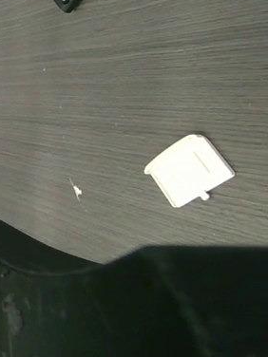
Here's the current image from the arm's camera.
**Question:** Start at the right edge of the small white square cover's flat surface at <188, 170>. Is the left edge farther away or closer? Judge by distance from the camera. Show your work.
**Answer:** Normal (right, down, forward): x=-0.63, y=0.19, z=-0.76
Result: Farther away.

